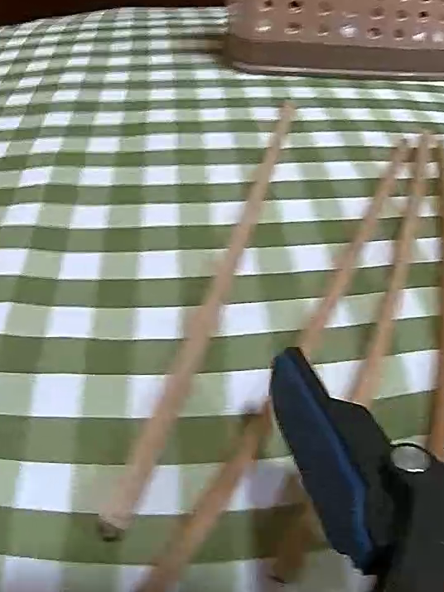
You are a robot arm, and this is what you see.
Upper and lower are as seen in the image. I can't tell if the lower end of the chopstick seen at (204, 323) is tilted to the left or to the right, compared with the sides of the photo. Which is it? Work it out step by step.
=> Ends: lower (104, 537); upper (289, 102)
Result: Left
